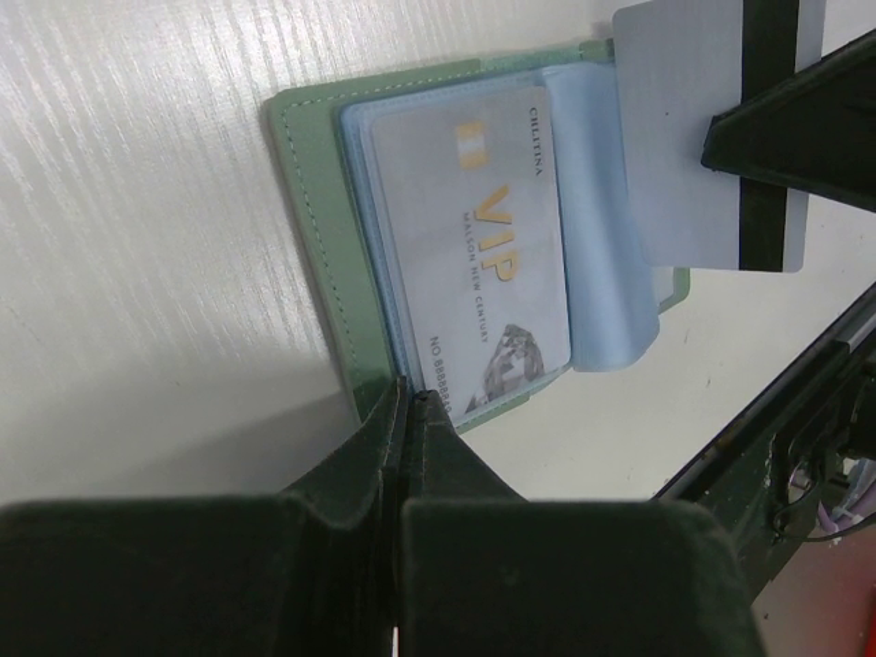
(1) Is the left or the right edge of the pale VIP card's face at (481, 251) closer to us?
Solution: the left edge
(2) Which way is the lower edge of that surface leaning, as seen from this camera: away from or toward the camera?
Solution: away from the camera
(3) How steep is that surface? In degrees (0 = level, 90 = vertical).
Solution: 4 deg
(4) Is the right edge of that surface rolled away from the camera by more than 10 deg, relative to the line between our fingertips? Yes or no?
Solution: yes
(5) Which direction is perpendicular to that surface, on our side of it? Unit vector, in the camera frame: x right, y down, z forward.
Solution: (0.54, 0.24, -0.81)
